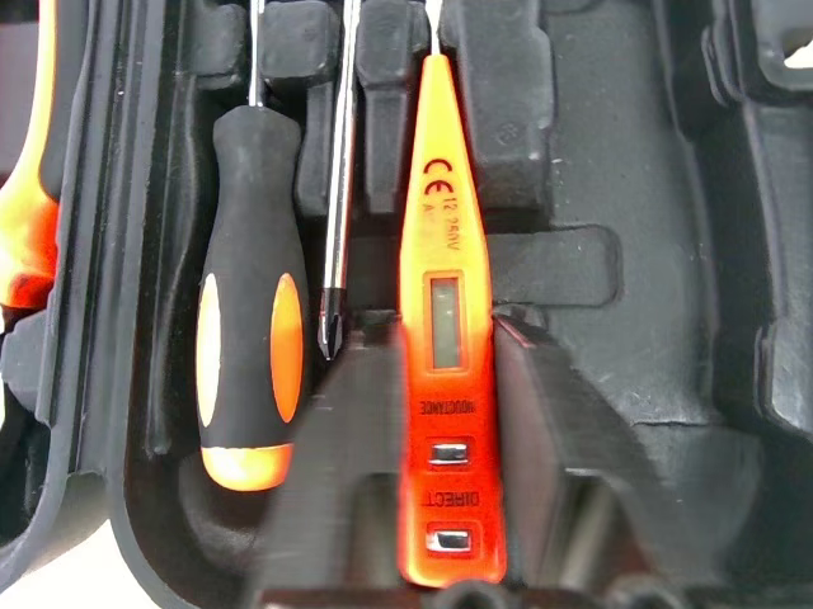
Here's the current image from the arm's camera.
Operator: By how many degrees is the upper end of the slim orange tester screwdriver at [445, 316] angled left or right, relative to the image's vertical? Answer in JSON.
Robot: {"direction": "left", "degrees": 1}
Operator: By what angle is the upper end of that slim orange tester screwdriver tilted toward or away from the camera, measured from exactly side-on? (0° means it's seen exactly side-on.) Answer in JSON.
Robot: {"direction": "away", "degrees": 19}
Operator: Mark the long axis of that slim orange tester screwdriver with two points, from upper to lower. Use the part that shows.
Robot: [438, 51] and [451, 588]
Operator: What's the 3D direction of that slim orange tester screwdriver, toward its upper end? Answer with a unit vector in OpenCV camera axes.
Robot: (0.00, -0.96, 0.28)
